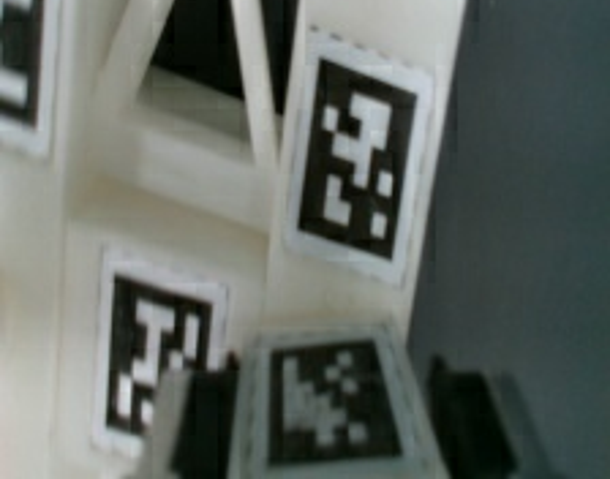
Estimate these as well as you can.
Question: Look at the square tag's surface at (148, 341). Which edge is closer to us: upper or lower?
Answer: The upper edge.

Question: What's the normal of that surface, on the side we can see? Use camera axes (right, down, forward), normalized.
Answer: (0.03, 0.35, -0.94)

